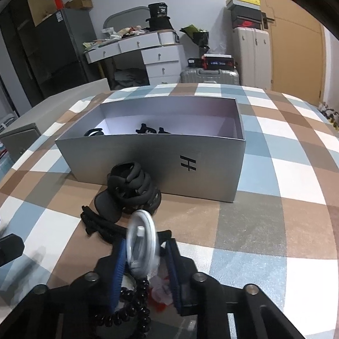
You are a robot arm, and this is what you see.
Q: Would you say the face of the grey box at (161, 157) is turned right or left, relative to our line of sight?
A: Left.
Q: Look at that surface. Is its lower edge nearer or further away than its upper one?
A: Further away.
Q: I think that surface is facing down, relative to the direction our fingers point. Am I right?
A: Yes.
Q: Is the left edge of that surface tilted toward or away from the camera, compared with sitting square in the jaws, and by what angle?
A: Away by 20 degrees.
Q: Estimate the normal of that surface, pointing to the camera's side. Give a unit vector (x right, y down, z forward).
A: [-0.26, 0.64, -0.72]
